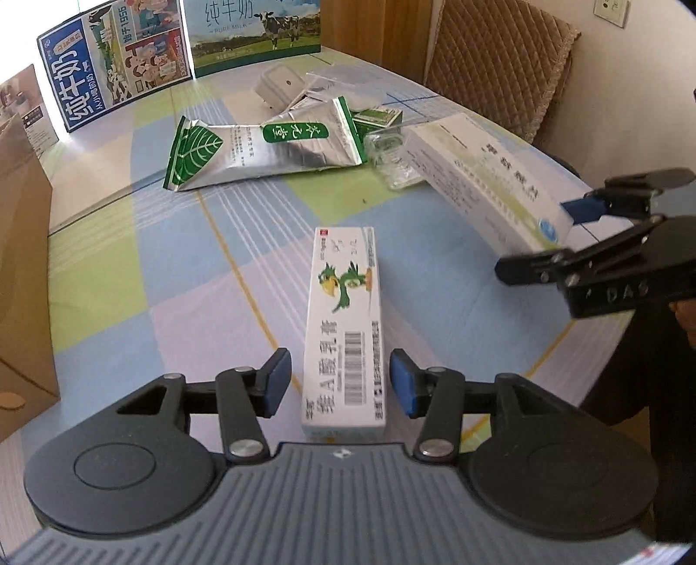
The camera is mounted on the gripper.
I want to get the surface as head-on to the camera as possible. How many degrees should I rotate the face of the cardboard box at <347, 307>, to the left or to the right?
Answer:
Turn it 2° to the left
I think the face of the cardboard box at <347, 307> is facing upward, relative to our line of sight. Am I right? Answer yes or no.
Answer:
Yes
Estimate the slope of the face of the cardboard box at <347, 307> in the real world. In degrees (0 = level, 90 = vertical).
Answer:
1°
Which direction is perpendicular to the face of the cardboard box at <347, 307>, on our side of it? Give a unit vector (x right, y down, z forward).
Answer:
(0.02, -0.61, -0.79)
